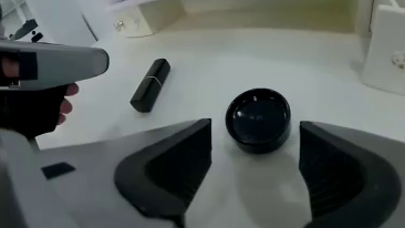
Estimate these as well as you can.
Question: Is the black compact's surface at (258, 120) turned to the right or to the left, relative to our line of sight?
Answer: Left

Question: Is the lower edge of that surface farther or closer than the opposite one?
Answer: Closer

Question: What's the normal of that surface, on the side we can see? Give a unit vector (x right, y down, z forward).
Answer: [-0.44, -0.48, -0.76]

